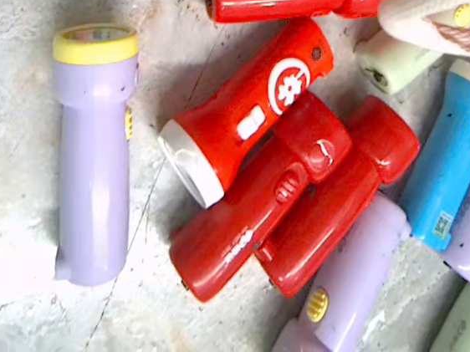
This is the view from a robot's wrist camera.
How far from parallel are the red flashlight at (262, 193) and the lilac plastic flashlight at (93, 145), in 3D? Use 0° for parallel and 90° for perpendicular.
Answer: 52°
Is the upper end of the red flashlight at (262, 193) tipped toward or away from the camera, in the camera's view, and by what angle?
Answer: 0°
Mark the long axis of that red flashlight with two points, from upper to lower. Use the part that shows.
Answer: (332, 112) and (184, 283)
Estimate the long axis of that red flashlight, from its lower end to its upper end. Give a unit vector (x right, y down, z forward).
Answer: [0.73, -0.68, -0.02]
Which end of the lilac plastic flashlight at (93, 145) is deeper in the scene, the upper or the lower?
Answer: the lower end
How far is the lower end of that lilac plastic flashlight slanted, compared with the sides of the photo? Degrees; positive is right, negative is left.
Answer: -1
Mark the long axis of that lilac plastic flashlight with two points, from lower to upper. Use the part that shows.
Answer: (92, 286) and (95, 24)
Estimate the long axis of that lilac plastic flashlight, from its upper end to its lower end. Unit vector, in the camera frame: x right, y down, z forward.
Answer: [-0.02, 0.86, 0.51]
